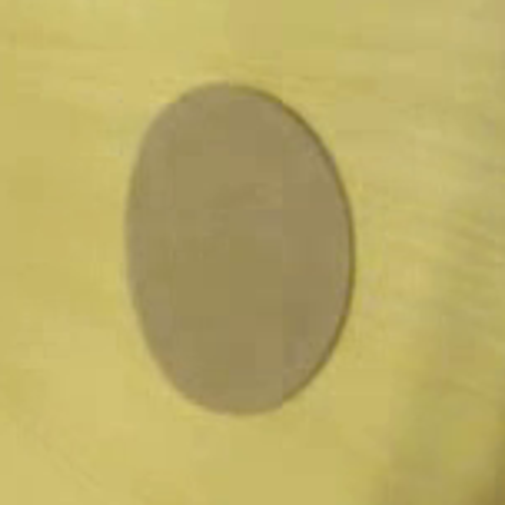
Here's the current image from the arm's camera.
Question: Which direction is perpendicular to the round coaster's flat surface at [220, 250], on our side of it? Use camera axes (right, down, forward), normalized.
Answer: x=-0.72, y=0.11, z=-0.68

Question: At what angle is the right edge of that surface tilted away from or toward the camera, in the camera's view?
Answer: 49° toward

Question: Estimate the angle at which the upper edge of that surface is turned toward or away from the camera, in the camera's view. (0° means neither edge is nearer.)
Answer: 9° toward

